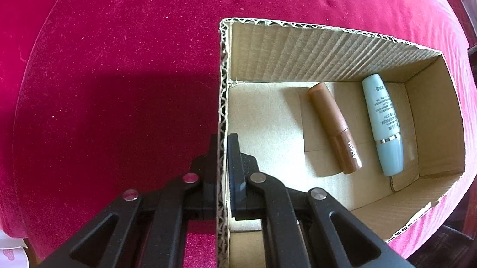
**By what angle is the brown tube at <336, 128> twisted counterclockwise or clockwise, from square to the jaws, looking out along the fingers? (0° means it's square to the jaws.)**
Counterclockwise by 26 degrees.

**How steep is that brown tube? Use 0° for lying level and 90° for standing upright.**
0 degrees.

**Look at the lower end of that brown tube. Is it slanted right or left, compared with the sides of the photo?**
Right.

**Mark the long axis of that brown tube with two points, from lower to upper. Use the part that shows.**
<353, 172> and <314, 85>

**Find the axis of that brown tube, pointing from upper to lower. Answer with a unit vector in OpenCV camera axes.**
[0.38, 0.92, -0.11]

